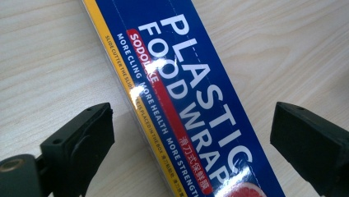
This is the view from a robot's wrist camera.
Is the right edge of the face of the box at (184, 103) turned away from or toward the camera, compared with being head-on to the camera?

Away from the camera

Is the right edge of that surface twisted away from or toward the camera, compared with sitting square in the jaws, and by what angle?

Away from the camera by 13°

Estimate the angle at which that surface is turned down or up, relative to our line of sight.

Up by 6°

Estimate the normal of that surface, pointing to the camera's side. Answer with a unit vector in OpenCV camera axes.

[0.23, -0.13, -0.97]

